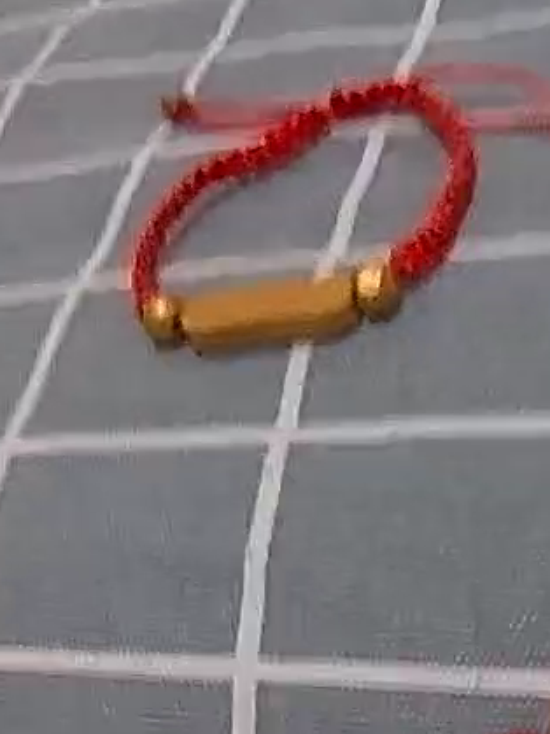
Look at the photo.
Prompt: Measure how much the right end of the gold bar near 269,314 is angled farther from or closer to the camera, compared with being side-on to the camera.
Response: closer by 18 degrees

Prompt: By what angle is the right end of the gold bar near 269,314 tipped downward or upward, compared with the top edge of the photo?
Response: up by 9 degrees

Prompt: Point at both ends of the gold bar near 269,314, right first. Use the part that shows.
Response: 358,300 and 180,329

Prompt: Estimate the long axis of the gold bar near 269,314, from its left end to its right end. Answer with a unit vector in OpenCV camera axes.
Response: x=0.94, y=-0.13, z=-0.31

